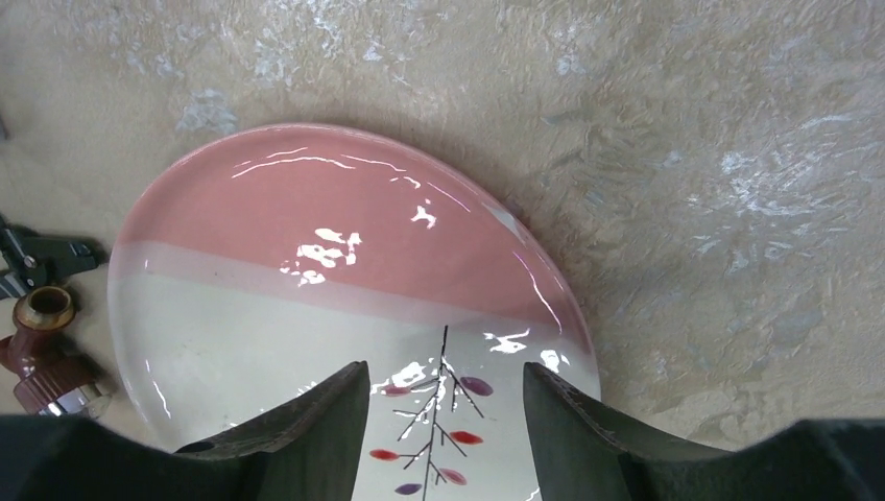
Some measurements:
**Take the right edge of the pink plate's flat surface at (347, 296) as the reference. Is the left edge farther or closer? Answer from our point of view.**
Farther.

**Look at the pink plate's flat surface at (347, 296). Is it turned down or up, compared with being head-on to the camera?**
Down.

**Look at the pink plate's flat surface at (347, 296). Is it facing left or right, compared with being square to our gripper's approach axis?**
Left.

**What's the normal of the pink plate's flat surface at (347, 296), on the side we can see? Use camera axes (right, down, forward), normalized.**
[-0.27, 0.35, -0.90]

